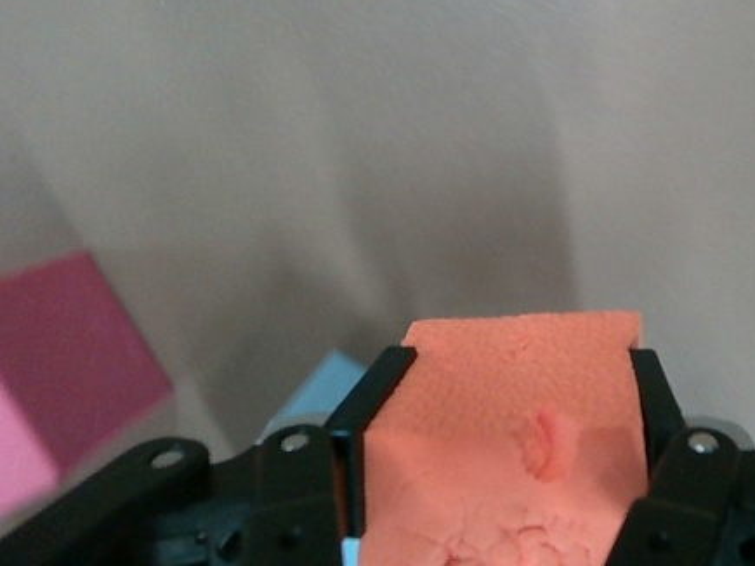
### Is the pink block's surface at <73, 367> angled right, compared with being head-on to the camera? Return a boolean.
true

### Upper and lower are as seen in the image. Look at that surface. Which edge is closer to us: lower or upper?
the lower edge

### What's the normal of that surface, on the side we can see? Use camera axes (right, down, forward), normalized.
(0.84, -0.44, -0.32)

